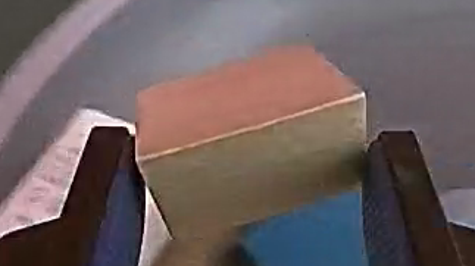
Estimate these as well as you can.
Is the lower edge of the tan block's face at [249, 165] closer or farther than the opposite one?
farther
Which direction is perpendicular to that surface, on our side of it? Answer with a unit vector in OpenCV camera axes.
x=0.21, y=0.75, z=-0.63
